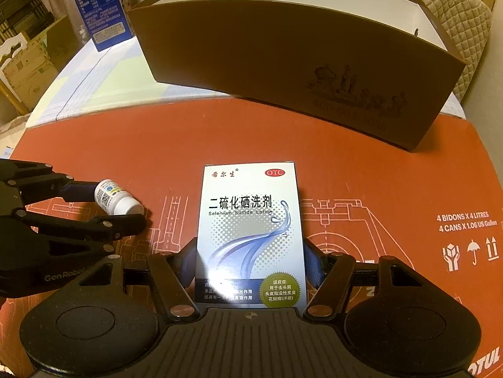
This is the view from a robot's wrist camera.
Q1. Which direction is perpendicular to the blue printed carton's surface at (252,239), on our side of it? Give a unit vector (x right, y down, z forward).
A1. (-0.09, -0.49, -0.87)

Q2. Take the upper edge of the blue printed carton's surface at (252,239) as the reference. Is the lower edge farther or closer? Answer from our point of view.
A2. closer

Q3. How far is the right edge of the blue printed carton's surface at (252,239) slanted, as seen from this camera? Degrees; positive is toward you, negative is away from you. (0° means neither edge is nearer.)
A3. 5

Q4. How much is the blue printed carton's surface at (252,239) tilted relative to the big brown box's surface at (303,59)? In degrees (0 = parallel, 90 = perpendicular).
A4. 87 deg

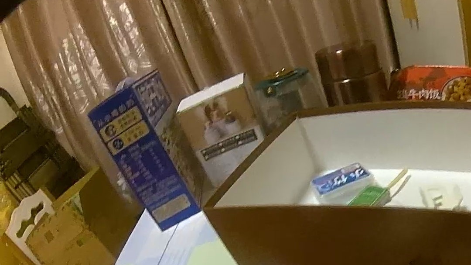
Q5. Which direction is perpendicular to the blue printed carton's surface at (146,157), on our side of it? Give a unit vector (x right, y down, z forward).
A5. (0.06, 0.29, -0.95)

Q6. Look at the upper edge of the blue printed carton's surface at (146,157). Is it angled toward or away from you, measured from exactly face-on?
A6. toward

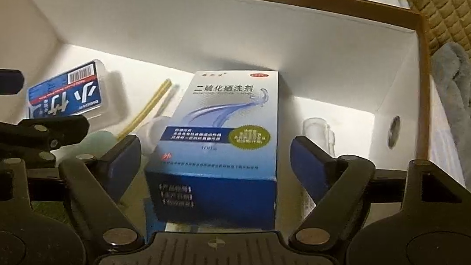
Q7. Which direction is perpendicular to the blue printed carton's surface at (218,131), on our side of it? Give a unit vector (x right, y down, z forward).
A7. (-0.06, -0.79, -0.61)

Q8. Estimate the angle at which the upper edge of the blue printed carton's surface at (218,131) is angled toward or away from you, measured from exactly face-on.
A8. away by 53 deg

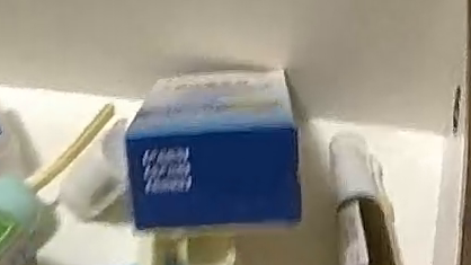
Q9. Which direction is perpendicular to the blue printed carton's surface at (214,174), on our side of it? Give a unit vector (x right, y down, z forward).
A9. (-0.01, 0.25, -0.97)

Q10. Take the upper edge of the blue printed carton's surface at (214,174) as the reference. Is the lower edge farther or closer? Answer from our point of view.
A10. farther

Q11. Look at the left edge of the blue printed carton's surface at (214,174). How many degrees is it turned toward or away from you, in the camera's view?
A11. away by 2 deg

